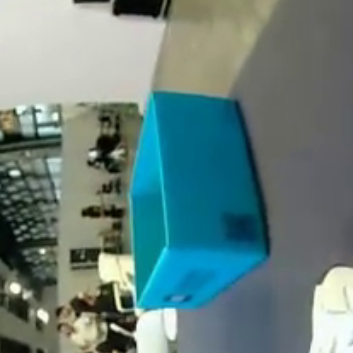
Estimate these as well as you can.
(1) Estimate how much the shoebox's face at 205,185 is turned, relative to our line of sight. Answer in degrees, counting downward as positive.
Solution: -33
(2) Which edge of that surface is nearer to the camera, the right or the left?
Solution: left
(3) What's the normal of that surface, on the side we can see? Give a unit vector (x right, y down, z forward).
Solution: [0.22, -0.55, -0.81]
